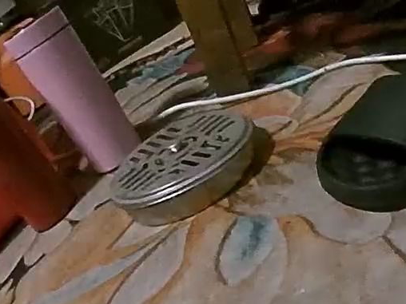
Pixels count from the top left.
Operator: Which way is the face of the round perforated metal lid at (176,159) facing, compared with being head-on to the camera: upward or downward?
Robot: up
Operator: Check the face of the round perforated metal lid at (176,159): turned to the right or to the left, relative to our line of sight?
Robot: left
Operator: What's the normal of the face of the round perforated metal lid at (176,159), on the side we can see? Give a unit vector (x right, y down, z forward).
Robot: [-0.41, -0.79, -0.45]
